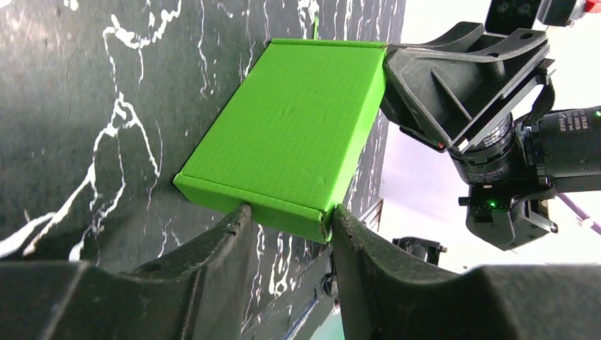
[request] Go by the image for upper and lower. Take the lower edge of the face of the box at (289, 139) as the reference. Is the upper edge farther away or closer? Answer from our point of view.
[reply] Farther away
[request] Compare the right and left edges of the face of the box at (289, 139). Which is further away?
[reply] Left
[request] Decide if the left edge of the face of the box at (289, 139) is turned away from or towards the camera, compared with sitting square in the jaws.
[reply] Away
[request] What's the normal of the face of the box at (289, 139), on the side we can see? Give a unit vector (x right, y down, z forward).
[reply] [-0.15, -0.58, -0.80]
